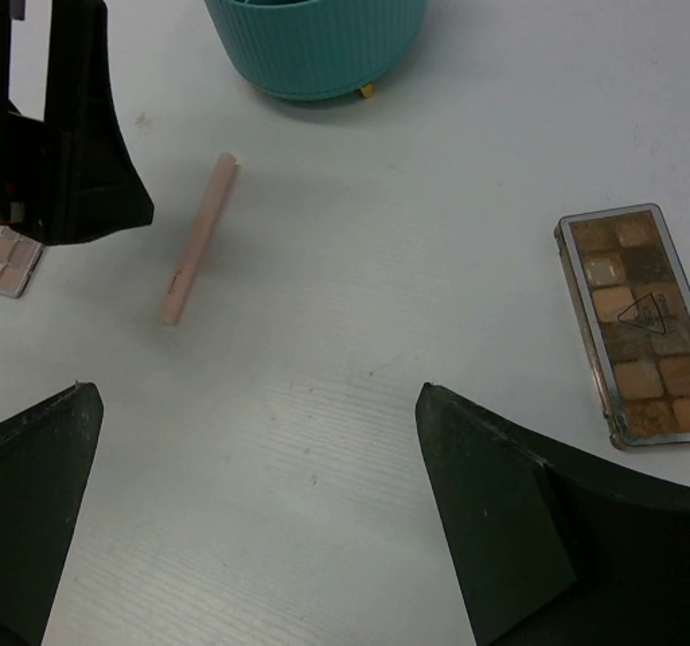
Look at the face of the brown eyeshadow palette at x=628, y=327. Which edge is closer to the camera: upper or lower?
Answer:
Lower.
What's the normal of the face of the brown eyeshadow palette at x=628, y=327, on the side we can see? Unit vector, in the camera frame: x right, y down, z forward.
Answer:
[-0.09, -0.33, -0.94]
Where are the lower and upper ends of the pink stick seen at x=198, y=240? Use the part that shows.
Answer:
x=166, y=324 and x=231, y=154
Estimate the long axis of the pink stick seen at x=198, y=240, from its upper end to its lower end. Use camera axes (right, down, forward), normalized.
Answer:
[-0.26, 0.91, -0.32]
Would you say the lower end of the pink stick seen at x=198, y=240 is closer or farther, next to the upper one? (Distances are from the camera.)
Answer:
Closer.
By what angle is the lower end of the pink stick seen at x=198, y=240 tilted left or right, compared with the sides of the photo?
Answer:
Left by 21 degrees.
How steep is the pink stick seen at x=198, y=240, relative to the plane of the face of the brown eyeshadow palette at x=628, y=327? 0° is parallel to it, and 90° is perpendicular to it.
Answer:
1 degree.
